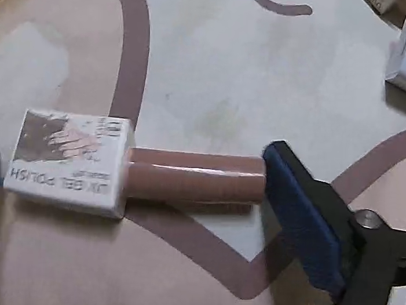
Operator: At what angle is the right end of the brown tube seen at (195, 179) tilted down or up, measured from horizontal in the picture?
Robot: 3° down.
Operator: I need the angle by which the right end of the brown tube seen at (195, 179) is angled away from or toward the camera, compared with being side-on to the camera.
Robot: 2° away.
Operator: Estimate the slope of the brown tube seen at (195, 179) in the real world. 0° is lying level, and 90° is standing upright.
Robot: 2°.
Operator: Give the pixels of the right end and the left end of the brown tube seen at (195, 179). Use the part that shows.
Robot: (265, 180) and (125, 173)
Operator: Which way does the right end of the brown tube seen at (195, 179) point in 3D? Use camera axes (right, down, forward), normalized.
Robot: [1.00, 0.06, 0.05]
